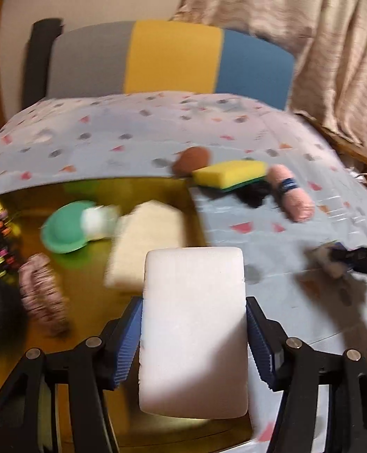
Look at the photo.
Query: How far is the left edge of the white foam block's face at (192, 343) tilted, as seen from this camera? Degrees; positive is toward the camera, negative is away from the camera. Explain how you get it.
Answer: Normal (right, down, forward): [-0.05, -0.43, -0.90]
Result: -1
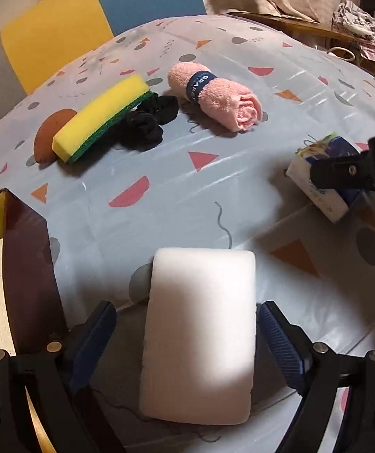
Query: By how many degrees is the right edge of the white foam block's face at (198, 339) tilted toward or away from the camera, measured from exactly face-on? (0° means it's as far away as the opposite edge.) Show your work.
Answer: Normal (right, down, forward): [-0.11, -0.53, -0.84]
Result: 3° toward
